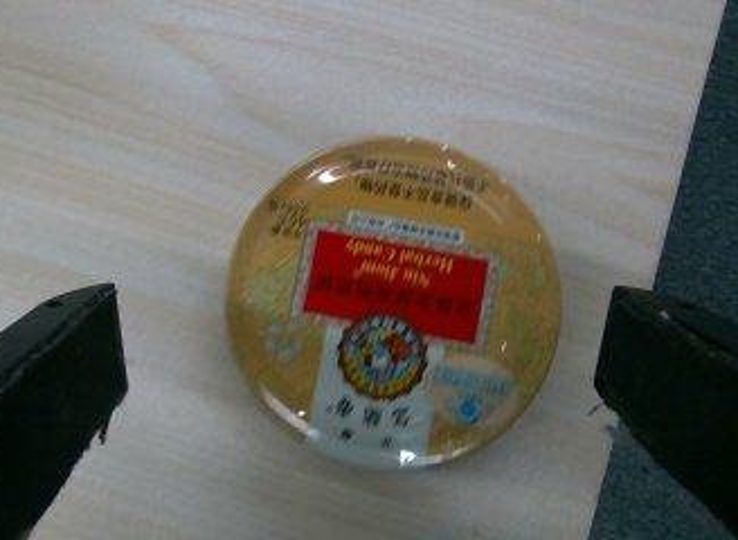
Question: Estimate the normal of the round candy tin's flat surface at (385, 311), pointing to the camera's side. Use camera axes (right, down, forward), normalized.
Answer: x=0.01, y=-0.06, z=-1.00

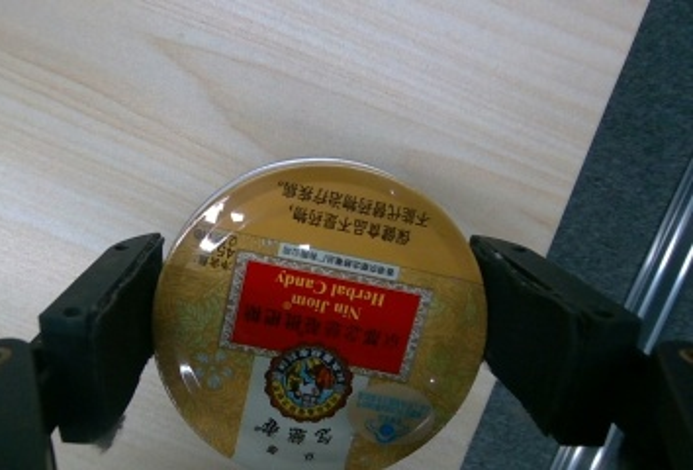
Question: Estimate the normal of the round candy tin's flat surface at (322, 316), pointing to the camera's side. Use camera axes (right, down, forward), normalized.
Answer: x=0.19, y=0.11, z=-0.98

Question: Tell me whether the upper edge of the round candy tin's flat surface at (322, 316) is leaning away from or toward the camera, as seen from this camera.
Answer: Toward the camera

